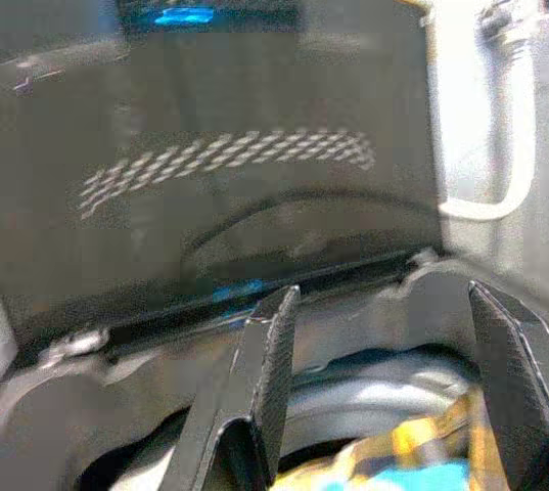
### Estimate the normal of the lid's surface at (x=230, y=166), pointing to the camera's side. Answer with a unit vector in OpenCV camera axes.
[0.21, 0.29, -0.93]

